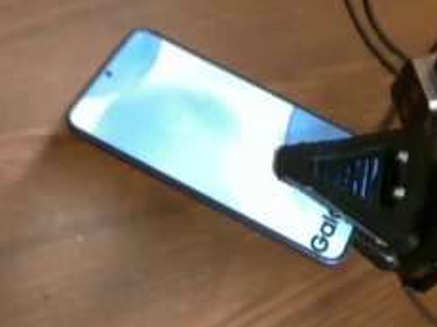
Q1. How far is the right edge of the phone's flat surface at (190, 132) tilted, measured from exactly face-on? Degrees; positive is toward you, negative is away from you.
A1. -4

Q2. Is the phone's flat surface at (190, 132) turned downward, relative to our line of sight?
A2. nope

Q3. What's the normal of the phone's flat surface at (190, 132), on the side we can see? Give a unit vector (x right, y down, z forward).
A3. [0.10, -0.42, -0.90]

